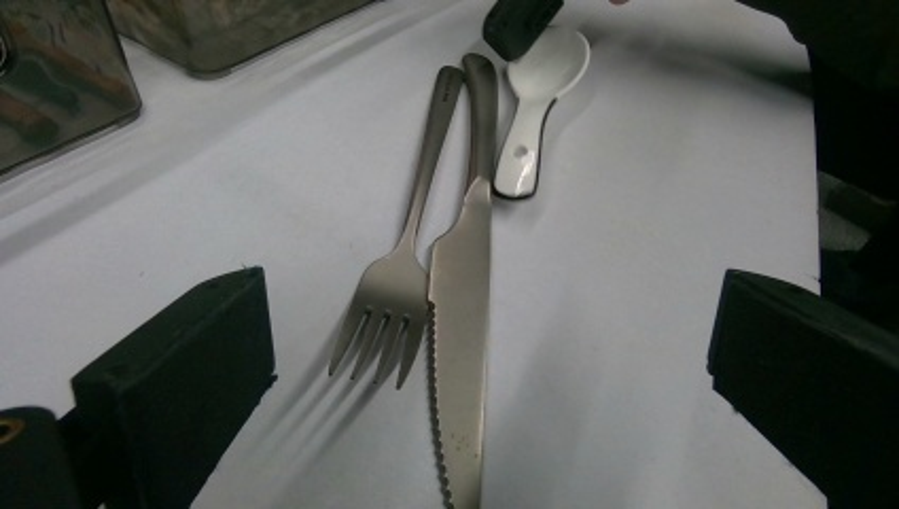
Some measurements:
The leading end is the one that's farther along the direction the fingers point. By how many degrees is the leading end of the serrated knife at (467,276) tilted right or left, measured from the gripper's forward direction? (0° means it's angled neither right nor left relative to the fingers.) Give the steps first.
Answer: Ends: upper (489,55); lower (444,506)
Axis, lower to upper (right, down, forward): x=0.11, y=-0.77, z=0.62
Fingers: x=0.00, y=-0.30, z=0.95
Result: right by 7 deg
